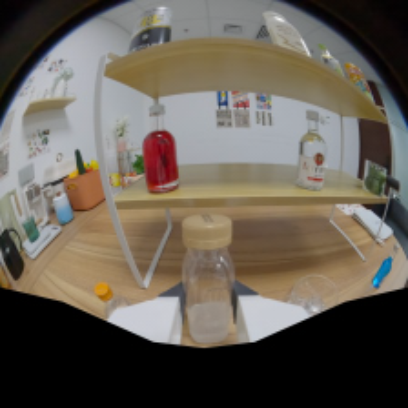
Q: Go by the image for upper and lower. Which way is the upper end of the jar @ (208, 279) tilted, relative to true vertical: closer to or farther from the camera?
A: Farther from the camera
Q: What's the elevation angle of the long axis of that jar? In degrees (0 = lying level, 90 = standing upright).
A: 72°
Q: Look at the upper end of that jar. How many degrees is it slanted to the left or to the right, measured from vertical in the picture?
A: To the left by 3°
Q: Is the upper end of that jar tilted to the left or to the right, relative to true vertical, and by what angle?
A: 0°
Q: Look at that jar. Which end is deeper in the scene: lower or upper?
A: The lower end
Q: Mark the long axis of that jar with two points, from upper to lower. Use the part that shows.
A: (204, 214) and (210, 342)
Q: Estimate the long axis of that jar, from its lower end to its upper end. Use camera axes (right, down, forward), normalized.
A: x=-0.05, y=-0.99, z=-0.10
